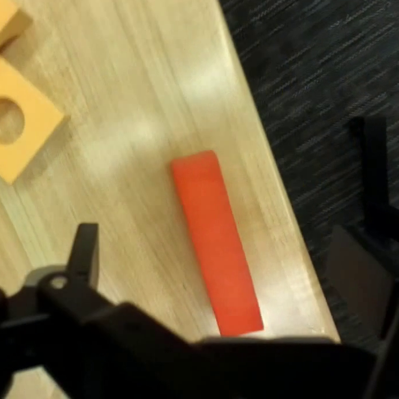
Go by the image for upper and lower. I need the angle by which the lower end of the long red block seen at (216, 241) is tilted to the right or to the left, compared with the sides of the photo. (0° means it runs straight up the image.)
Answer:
16 degrees right.
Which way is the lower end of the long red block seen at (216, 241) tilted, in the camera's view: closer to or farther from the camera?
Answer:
Farther.
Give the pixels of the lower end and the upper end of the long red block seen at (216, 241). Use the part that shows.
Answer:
(242, 334) and (192, 154)
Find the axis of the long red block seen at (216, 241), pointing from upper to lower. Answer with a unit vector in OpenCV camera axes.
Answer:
x=0.26, y=0.94, z=0.21
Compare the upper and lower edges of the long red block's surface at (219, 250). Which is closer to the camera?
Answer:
Upper.
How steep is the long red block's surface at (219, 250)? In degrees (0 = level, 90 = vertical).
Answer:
1 degree.
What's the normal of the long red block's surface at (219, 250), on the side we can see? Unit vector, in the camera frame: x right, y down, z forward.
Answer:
x=0.10, y=0.19, z=-0.98
